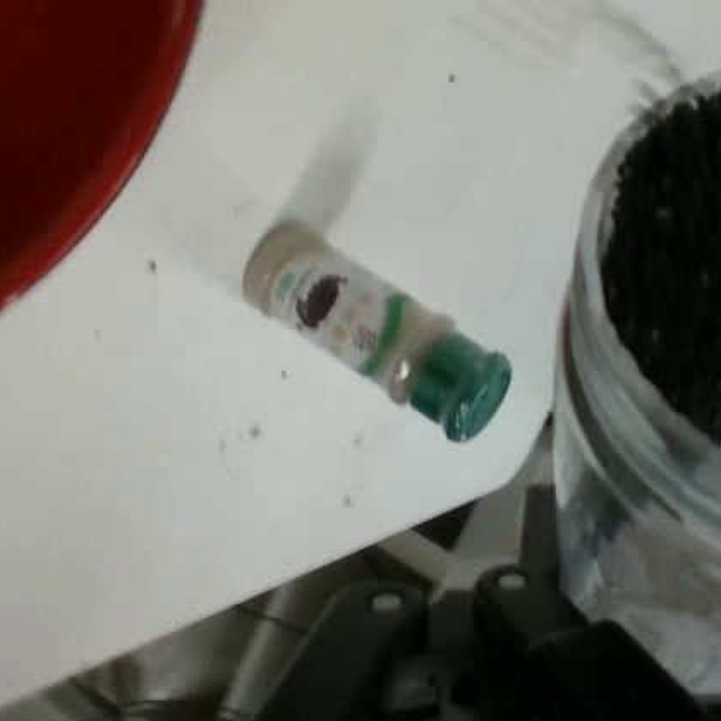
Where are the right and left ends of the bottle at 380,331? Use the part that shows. 496,410 and 256,248
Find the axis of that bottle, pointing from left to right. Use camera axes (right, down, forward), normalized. (0.75, 0.52, -0.41)
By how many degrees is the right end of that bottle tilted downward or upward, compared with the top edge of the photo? down by 34°
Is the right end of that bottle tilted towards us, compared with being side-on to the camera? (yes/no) yes
